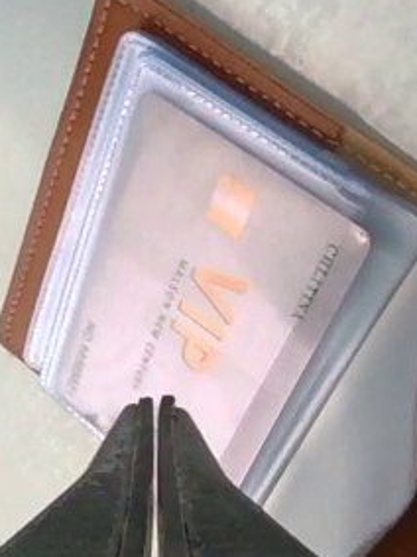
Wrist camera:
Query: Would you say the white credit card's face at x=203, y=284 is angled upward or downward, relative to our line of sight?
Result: down
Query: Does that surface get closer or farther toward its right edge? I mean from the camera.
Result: closer
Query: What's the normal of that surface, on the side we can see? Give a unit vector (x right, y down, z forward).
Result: (-0.55, 0.33, -0.77)
